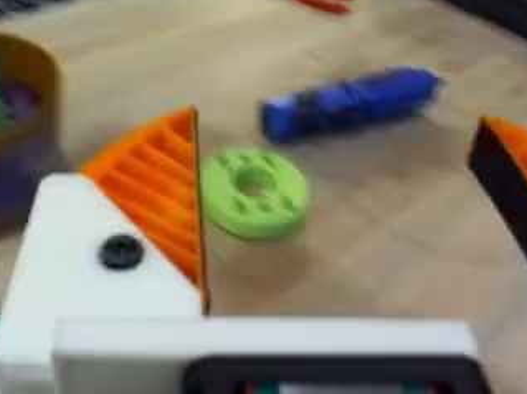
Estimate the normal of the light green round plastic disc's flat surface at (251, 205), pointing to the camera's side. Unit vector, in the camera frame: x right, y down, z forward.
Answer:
x=0.16, y=-0.69, z=-0.70
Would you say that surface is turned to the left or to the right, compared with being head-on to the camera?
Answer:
Right.
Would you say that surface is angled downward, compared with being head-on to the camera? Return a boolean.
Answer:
False
